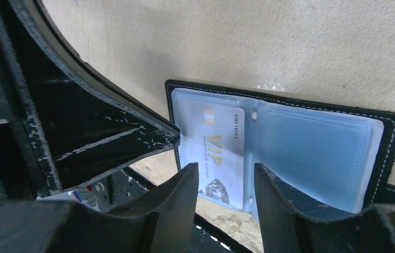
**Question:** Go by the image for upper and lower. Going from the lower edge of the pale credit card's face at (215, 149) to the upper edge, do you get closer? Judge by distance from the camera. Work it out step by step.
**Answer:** Normal (right, down, forward): (-0.63, 0.34, -0.70)
Result: yes

